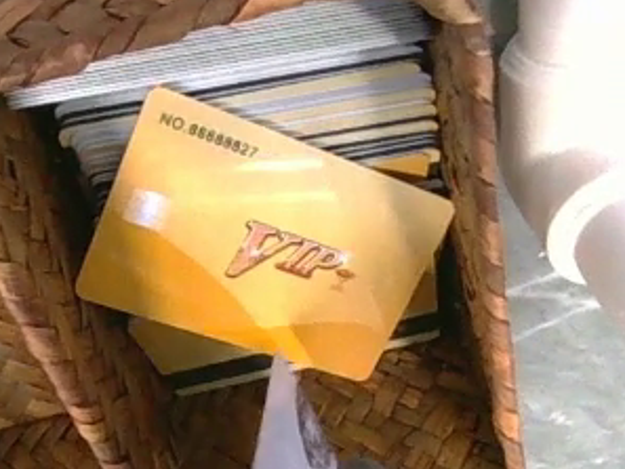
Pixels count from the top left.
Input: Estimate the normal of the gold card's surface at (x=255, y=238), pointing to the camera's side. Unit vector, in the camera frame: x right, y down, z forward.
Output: x=0.33, y=0.31, z=-0.89
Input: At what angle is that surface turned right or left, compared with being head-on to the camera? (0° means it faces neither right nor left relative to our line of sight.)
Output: 17° right
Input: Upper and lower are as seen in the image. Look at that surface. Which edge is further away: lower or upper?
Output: lower
